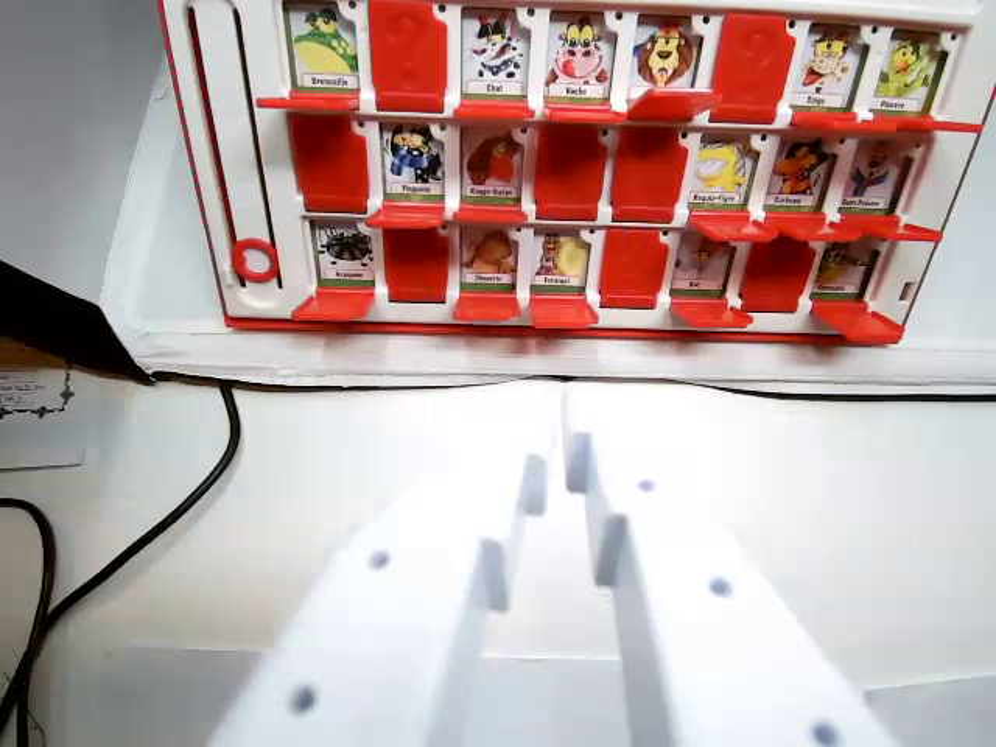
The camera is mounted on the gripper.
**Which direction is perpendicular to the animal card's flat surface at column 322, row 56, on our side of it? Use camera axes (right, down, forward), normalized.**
[-0.02, 0.56, -0.83]

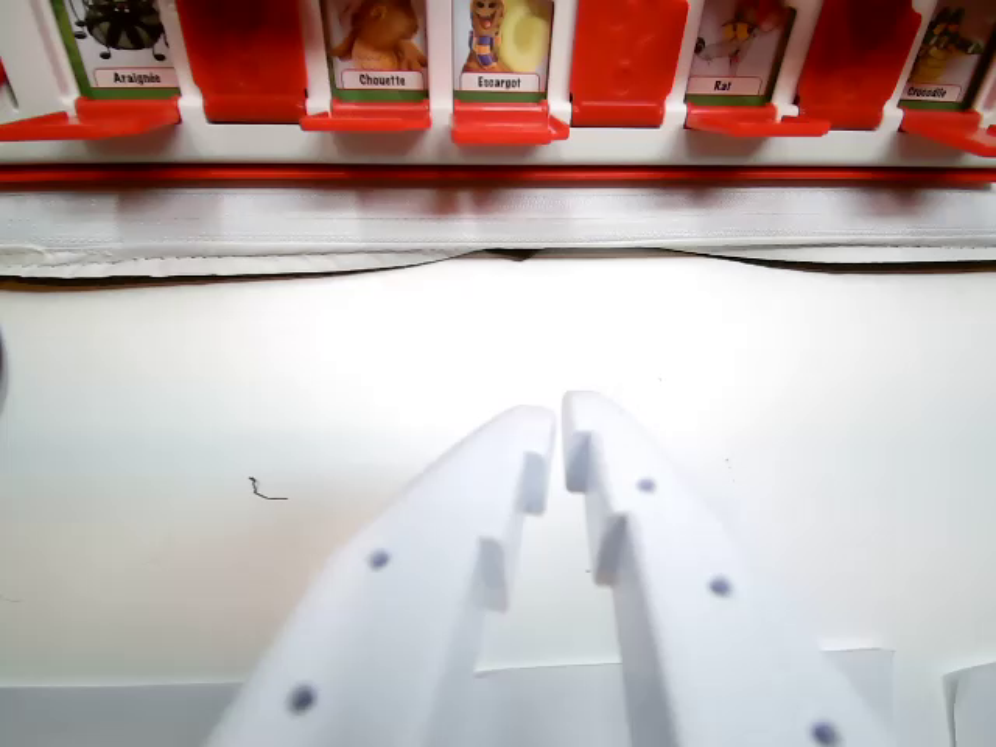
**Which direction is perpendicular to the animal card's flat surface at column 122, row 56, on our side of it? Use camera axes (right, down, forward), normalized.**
[0.09, 0.62, -0.78]

